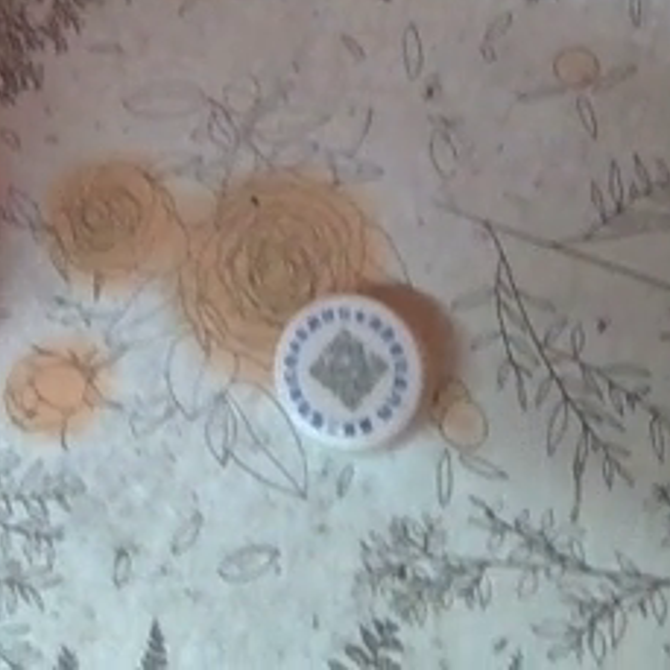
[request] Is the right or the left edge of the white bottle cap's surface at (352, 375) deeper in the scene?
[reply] Left
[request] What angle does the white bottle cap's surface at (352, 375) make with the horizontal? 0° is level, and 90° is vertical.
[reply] 0 degrees
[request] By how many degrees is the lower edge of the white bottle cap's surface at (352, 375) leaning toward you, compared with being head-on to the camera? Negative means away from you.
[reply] 8
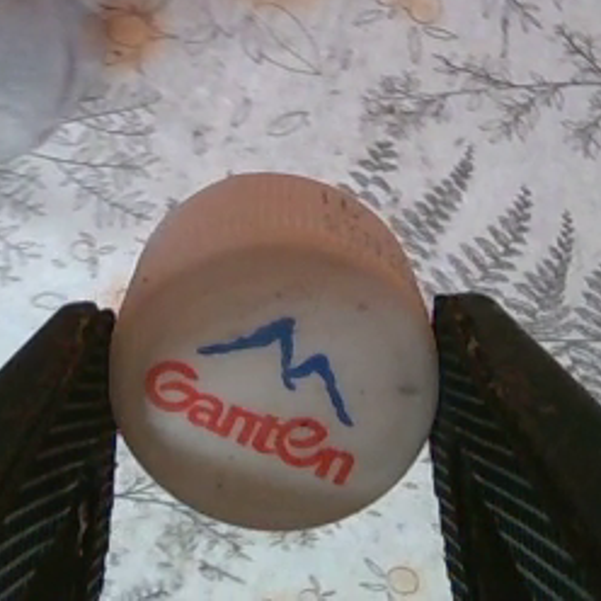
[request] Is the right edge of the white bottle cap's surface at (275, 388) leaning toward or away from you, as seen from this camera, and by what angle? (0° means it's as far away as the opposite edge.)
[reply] Away by 2 degrees
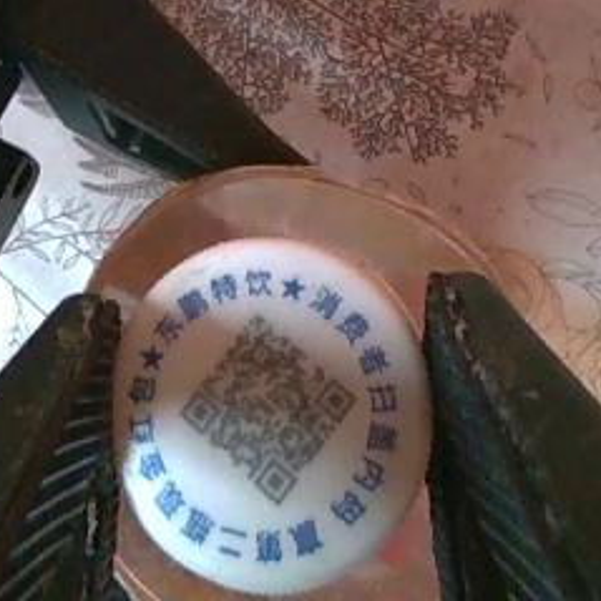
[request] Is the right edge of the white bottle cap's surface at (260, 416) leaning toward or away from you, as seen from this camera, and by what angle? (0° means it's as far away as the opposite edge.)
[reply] Toward by 4 degrees
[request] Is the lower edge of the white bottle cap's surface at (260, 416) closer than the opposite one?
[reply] No
